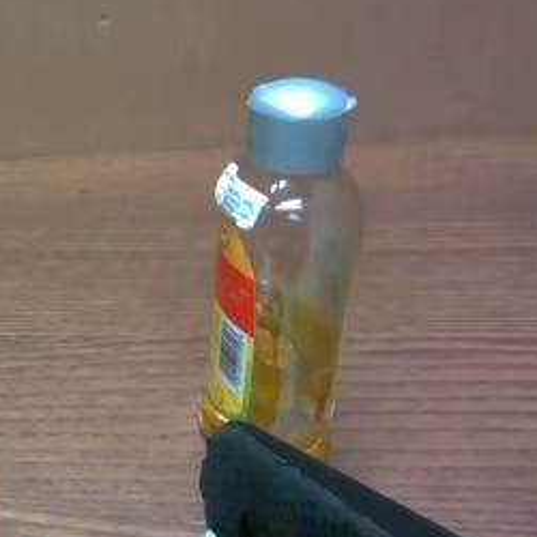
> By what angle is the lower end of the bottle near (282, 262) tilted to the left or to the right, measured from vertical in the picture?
left by 7°
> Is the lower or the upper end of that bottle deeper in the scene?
lower
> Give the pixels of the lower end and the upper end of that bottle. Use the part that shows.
(260, 448) and (304, 78)
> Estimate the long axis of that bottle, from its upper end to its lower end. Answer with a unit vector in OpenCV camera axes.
x=-0.11, y=0.89, z=0.44
